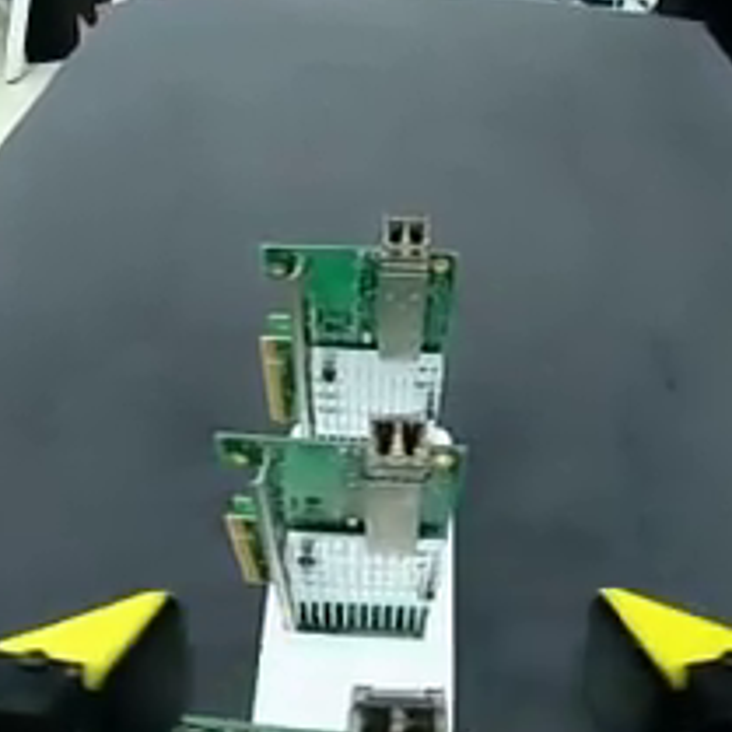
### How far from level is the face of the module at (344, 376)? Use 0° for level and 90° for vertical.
83 deg.

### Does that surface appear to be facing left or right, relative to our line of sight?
Left.

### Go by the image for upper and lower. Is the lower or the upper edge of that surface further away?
The lower edge.

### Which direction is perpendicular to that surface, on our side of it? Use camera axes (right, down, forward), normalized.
[-0.12, 0.68, -0.73]

